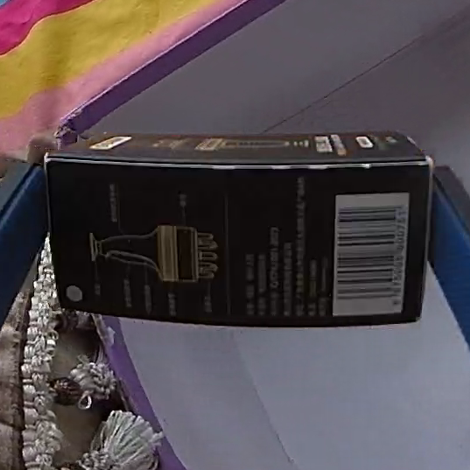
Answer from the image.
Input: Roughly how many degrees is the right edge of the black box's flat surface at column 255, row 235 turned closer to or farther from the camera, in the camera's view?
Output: closer by 8 deg
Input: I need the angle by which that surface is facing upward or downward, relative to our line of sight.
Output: down by 19 deg
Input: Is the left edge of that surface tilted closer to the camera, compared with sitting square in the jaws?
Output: no
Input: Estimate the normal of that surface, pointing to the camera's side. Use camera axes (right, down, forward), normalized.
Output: [-0.16, 0.31, -0.94]
